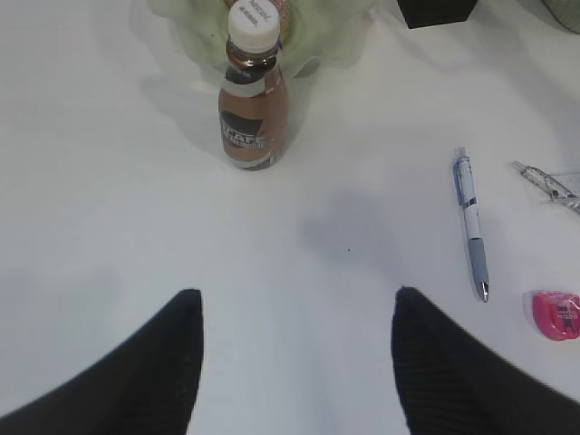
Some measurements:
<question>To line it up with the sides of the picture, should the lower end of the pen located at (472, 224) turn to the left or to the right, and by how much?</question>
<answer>Turn it 10 degrees left</answer>
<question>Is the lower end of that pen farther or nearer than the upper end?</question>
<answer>Nearer</answer>
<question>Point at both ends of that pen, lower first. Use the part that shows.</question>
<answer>(485, 302) and (459, 148)</answer>
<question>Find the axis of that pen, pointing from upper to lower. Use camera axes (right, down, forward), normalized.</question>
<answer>(0.00, 0.94, -0.35)</answer>
